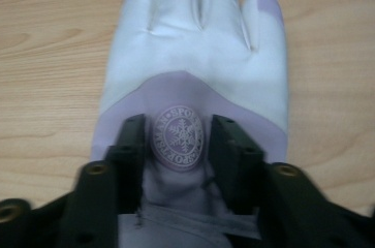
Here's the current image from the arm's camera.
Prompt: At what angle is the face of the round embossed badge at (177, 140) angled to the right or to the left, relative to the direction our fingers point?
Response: 2 degrees left

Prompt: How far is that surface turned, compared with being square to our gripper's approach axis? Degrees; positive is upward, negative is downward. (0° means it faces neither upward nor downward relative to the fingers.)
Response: 31

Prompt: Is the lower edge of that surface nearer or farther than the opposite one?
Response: nearer

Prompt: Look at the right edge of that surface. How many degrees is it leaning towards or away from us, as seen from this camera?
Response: 4 degrees away

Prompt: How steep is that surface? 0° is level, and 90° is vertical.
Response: 13 degrees

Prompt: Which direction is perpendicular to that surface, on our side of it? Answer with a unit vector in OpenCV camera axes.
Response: (0.11, -0.22, -0.97)

